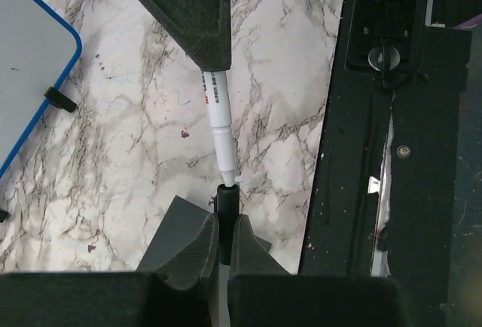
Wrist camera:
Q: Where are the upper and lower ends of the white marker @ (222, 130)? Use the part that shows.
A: (214, 70) and (230, 186)
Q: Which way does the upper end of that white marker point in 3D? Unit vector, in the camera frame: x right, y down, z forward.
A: x=-0.11, y=-0.92, z=-0.38
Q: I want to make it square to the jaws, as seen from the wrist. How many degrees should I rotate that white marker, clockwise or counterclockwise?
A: turn it CW by 7°
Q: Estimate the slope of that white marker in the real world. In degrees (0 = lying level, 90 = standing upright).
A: 39°
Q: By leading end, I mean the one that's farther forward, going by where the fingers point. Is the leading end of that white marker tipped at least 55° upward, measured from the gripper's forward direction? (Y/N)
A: Y
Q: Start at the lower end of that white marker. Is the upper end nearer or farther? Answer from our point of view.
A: nearer
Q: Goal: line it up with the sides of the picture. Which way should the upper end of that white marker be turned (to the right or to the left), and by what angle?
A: turn it right by 8°
